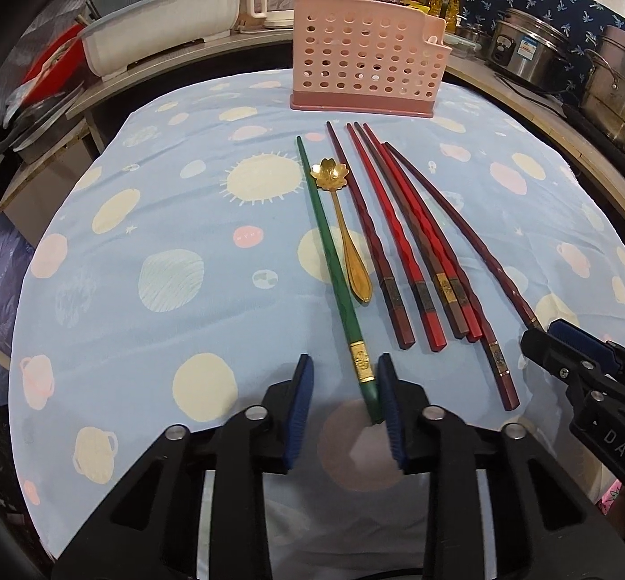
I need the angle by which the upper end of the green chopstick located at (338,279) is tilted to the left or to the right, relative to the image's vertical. left by 16 degrees
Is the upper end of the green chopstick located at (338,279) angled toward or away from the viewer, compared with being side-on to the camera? away
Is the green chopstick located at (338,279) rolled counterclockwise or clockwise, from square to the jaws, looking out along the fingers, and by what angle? CCW by 19 degrees
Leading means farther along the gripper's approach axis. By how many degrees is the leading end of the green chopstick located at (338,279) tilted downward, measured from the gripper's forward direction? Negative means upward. -45
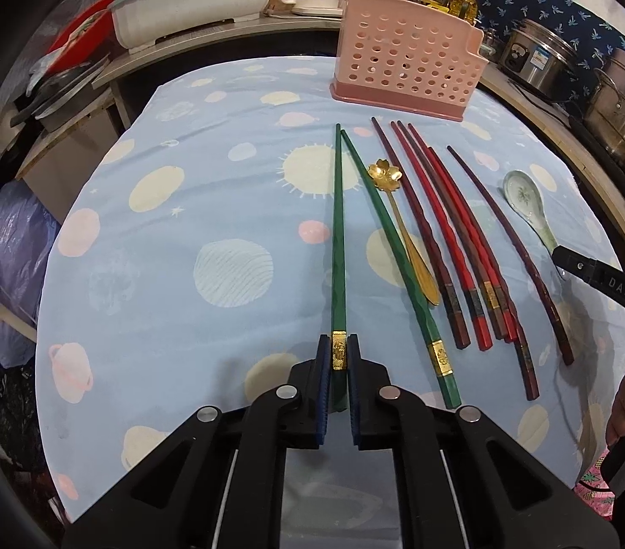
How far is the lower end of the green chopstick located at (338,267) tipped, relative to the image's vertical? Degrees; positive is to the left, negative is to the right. 0
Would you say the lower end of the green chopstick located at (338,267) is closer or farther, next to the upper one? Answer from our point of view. closer
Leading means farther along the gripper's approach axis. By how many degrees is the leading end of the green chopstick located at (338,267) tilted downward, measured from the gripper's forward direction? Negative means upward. -45
